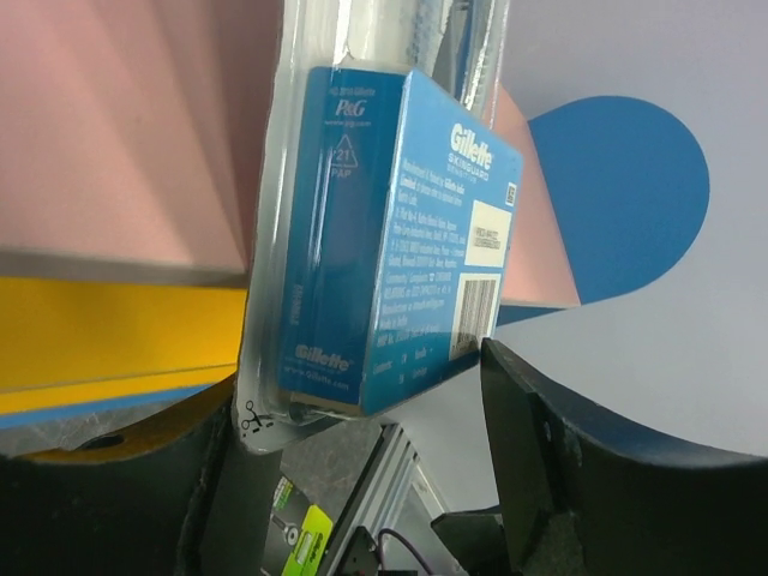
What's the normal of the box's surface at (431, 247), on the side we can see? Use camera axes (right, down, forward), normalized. [0.85, 0.16, -0.50]
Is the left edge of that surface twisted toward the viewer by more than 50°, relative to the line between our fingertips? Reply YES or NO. YES
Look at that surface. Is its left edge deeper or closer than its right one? Closer.
